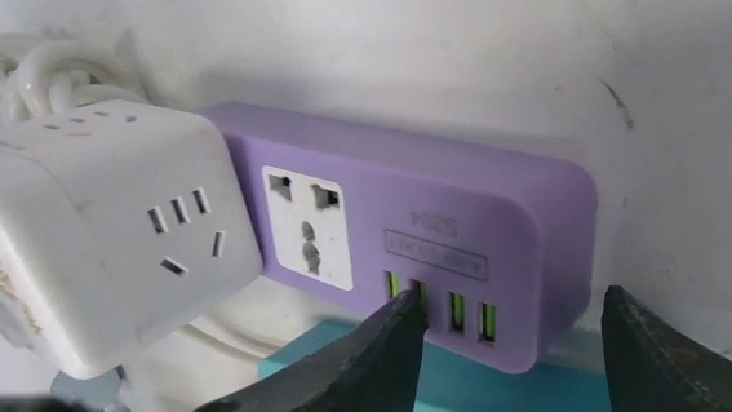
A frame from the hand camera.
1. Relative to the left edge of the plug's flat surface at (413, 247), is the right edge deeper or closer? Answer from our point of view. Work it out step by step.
Normal (right, down, forward): [-0.65, 0.32, -0.68]
Result: Closer
